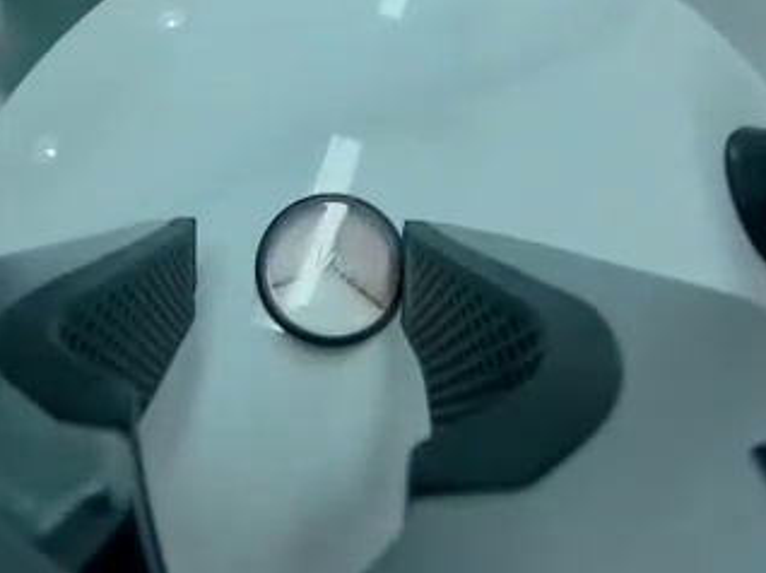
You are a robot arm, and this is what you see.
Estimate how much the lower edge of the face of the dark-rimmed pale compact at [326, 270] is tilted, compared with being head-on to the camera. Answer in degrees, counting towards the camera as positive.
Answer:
6
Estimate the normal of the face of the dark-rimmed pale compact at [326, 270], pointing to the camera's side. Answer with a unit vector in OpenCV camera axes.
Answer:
[0.23, -0.08, -0.97]
